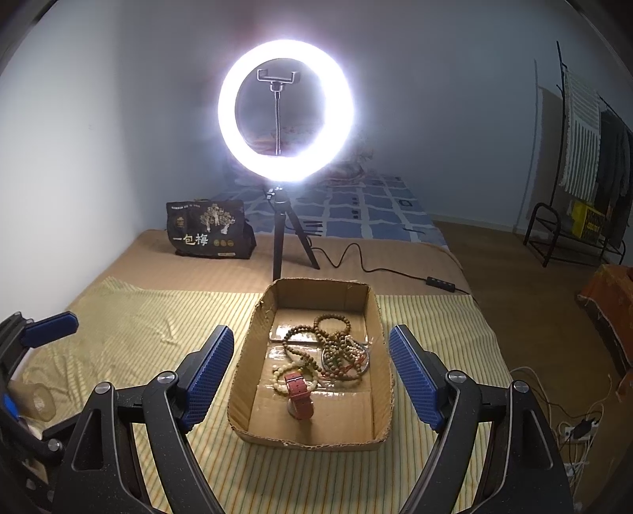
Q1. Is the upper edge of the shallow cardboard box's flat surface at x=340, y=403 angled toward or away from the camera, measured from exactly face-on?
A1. away

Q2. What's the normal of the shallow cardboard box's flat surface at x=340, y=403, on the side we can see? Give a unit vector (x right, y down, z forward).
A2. (-0.01, -0.84, -0.55)

